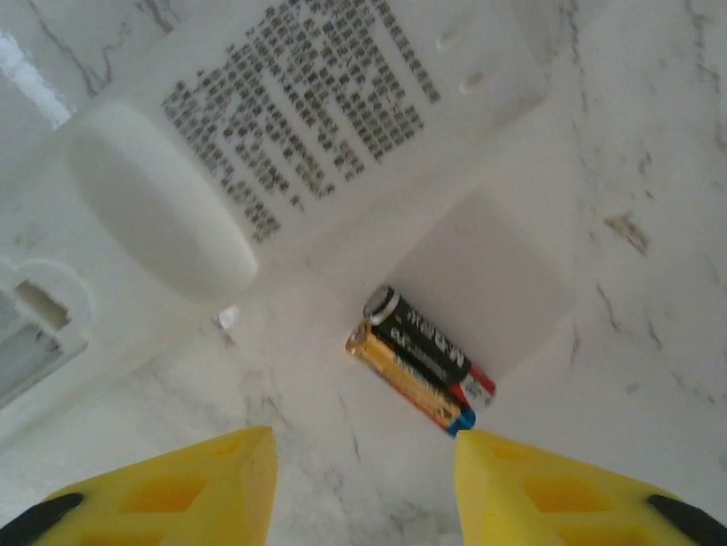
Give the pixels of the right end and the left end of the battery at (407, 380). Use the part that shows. (469, 430) and (350, 334)
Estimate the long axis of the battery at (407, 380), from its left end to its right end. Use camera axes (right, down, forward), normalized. [0.74, 0.63, 0.24]
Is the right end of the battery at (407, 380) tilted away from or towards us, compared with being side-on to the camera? away
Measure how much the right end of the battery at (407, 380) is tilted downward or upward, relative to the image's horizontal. down by 39 degrees
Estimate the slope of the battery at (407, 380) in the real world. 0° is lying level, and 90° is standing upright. 2 degrees
